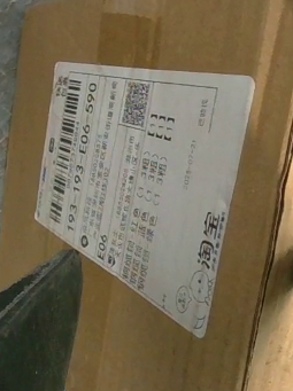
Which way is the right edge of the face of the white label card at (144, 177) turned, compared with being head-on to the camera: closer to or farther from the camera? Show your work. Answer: Normal (right, down, forward): (-0.81, -0.04, -0.58)
Result: Closer.
